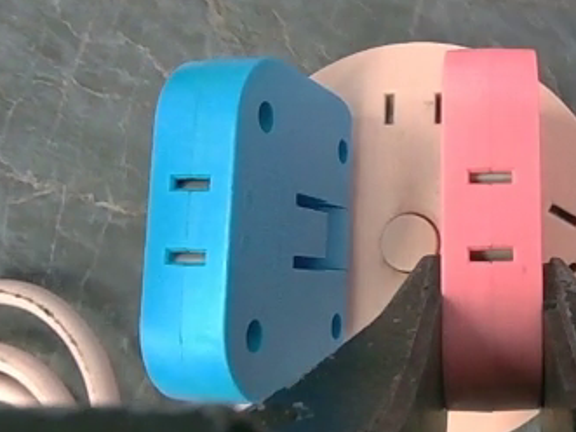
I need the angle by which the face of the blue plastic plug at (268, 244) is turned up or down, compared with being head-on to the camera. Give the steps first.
Normal (right, down, forward): x=0.88, y=-0.01, z=-0.48
Result: 0°
